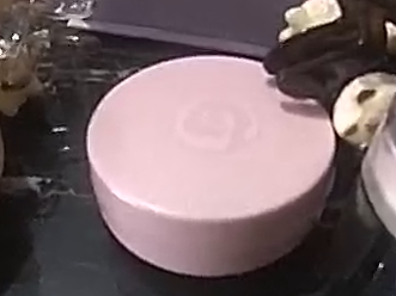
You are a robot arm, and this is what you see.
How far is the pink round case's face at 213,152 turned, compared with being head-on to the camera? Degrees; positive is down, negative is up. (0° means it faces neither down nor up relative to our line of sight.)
-44

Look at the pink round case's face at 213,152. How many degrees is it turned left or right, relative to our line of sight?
0 degrees

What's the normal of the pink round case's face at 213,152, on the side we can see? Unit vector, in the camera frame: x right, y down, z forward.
(-0.01, -0.70, -0.72)

